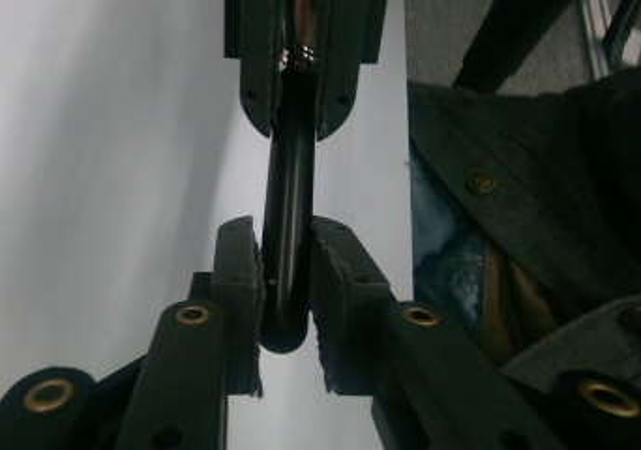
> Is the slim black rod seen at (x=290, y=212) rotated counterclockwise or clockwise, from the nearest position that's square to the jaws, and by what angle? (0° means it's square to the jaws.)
clockwise by 4 deg
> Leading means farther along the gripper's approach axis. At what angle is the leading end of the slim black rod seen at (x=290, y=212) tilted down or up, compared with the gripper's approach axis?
up by 68 deg
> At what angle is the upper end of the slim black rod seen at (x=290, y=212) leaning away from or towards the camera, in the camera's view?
away by 7 deg
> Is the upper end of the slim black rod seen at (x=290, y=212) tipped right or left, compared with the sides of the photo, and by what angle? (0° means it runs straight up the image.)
right by 3 deg
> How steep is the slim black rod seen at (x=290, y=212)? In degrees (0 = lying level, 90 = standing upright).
14 deg
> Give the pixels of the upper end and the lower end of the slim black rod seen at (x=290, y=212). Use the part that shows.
(x=298, y=70) and (x=282, y=352)
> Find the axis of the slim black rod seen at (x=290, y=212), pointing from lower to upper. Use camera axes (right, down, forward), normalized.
(0.05, -1.00, 0.08)
